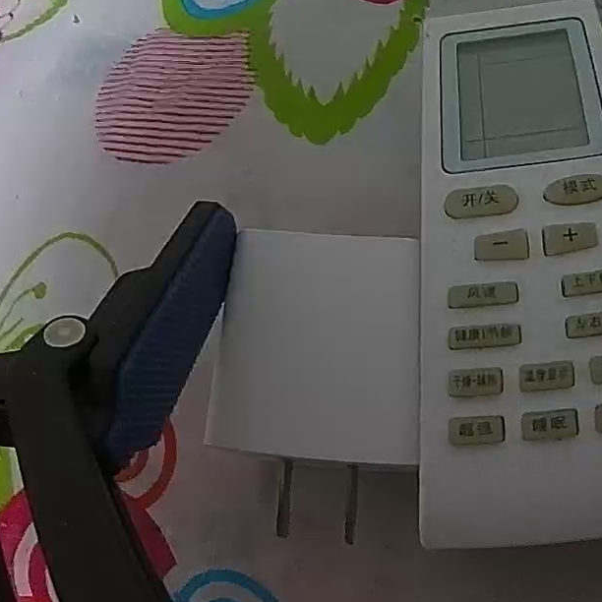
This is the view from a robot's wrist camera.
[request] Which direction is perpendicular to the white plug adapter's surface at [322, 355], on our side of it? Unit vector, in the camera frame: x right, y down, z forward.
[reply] [-0.23, -0.29, -0.93]
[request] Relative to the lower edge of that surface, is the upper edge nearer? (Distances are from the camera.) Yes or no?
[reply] No
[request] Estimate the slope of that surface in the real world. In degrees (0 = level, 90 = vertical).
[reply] 3°
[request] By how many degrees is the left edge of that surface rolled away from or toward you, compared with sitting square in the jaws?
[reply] 3° away
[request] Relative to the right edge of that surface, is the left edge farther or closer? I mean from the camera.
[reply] Farther
